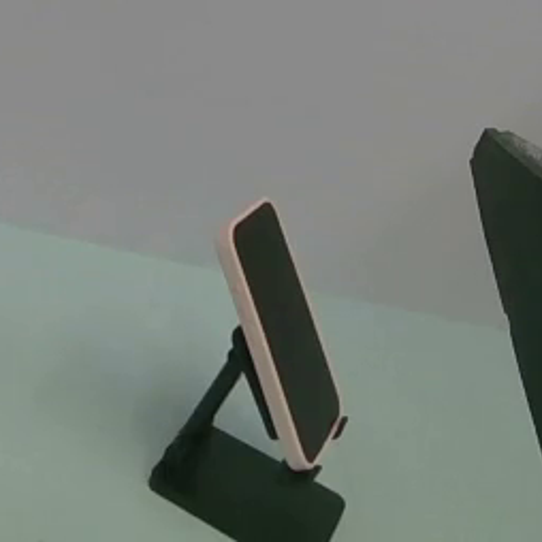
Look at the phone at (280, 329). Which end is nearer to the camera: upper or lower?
upper
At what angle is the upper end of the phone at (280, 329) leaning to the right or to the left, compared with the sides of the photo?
left by 19 degrees
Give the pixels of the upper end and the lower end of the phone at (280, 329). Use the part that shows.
(239, 207) and (326, 463)
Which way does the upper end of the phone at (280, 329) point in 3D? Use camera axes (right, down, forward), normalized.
(-0.32, -0.91, -0.25)
